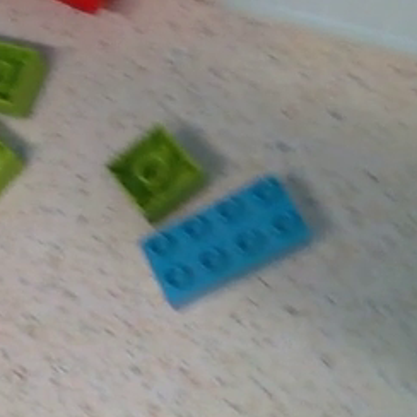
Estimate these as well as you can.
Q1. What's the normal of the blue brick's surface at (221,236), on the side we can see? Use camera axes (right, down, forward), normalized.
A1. (-0.12, -0.34, -0.93)

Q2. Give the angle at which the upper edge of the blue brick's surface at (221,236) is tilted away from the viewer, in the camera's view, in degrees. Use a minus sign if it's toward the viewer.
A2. 18

